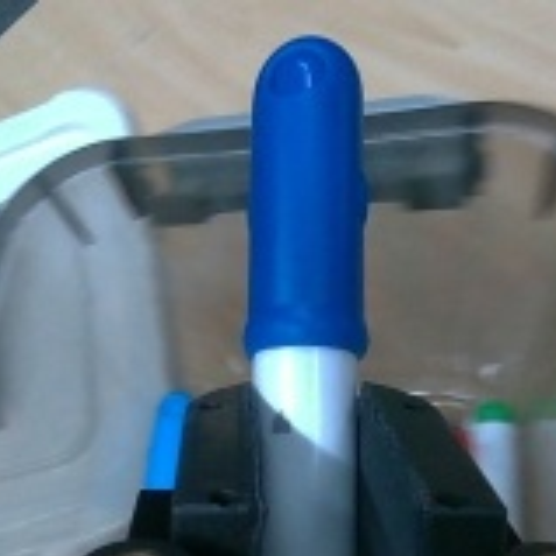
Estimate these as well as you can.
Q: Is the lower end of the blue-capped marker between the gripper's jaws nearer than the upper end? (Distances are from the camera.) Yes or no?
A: Yes.
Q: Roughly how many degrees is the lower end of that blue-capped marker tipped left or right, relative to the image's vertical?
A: 3° right.
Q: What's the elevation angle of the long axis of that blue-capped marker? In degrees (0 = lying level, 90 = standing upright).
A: 15°.
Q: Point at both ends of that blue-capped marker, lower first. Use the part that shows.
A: (316, 357) and (301, 37)
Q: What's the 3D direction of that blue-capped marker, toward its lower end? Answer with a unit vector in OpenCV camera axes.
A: [0.04, 0.95, -0.31]
